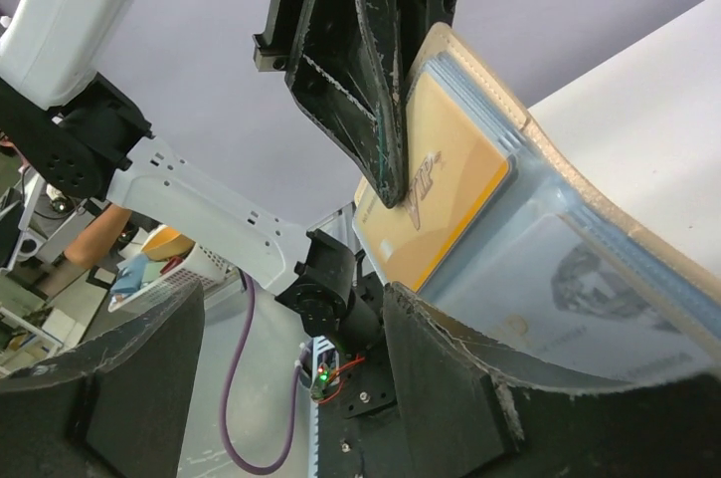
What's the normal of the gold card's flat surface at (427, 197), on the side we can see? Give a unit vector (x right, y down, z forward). x=-0.85, y=0.12, z=-0.51
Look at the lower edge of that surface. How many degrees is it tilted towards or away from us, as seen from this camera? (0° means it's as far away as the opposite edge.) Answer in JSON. {"direction": "away", "degrees": 7}
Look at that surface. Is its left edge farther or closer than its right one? farther
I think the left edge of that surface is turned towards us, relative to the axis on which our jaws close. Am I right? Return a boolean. false
